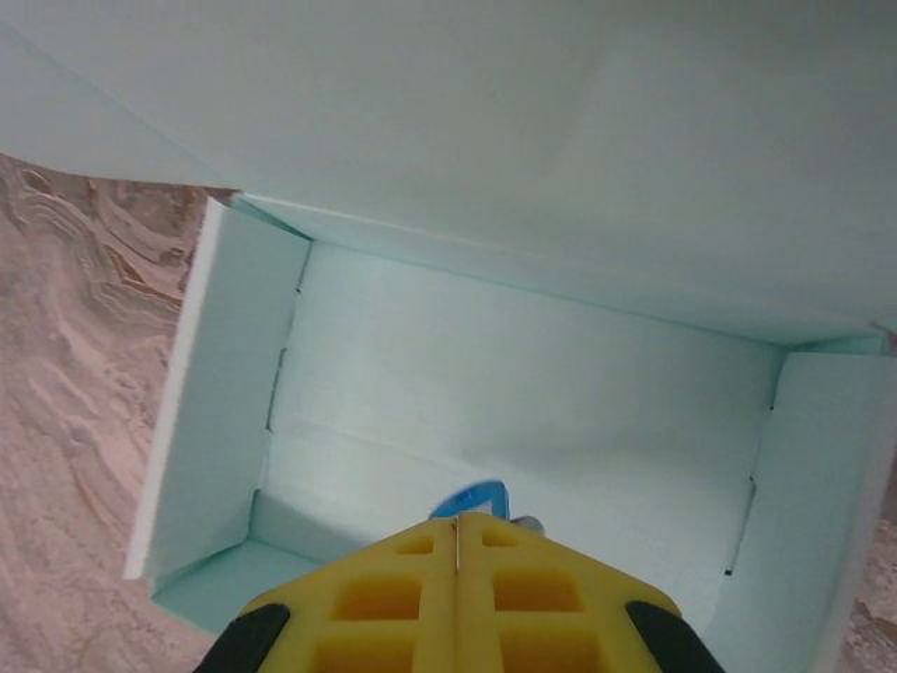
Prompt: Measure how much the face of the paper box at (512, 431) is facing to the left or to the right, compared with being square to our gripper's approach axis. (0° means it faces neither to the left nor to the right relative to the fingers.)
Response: left by 13°

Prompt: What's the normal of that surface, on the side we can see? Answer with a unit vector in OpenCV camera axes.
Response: [-0.21, -0.02, -0.98]

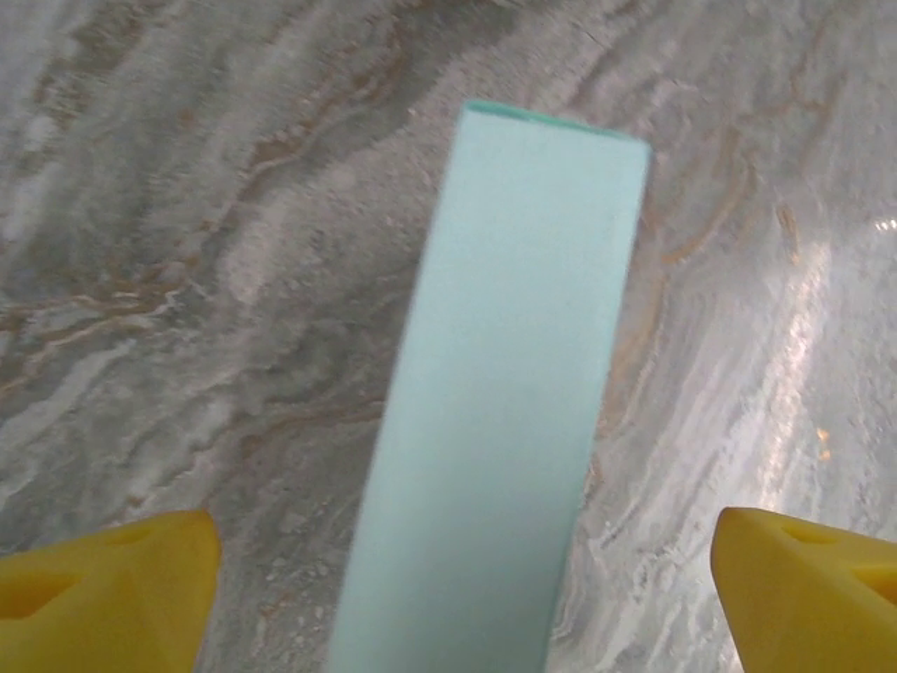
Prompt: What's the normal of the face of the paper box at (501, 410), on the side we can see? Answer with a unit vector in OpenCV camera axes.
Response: [-0.10, -0.15, -0.98]

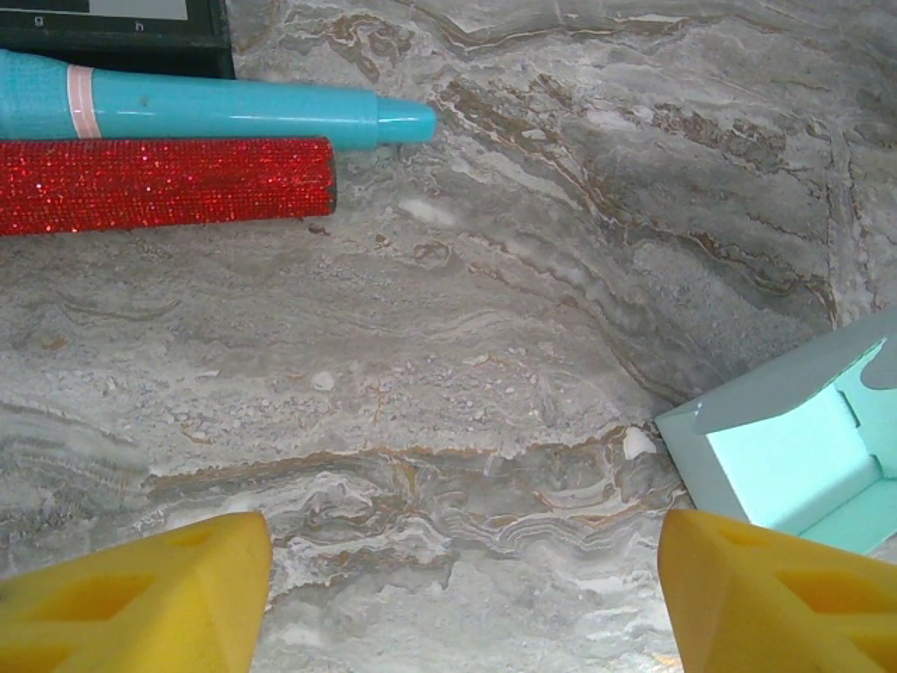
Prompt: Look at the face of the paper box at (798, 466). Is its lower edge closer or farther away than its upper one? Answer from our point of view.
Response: closer

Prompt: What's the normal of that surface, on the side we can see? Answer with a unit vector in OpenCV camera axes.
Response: [0.27, -0.27, -0.92]

